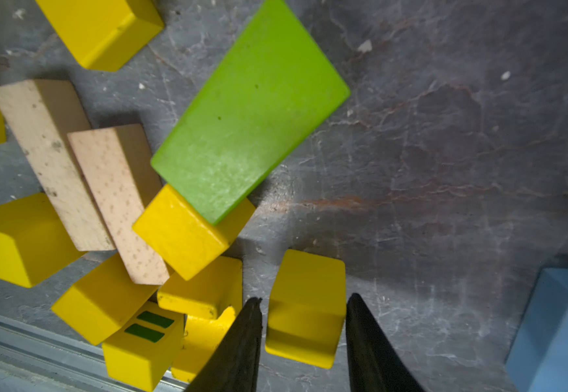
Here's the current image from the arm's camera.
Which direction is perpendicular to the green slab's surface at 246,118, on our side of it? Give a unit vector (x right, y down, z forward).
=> [-0.21, 0.39, -0.89]
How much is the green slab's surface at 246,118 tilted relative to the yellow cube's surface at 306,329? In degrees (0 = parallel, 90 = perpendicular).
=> 11°
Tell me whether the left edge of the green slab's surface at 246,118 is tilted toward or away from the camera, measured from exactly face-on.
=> away
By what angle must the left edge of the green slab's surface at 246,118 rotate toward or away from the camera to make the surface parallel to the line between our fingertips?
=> turn it 8° toward the camera
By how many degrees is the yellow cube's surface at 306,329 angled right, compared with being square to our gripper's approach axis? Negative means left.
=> -7
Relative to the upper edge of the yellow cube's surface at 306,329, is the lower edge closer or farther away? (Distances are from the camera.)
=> farther away
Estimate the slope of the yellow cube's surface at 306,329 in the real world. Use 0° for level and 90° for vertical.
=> 11°
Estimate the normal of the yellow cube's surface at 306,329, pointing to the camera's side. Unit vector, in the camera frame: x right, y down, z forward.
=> [-0.20, 0.21, -0.96]
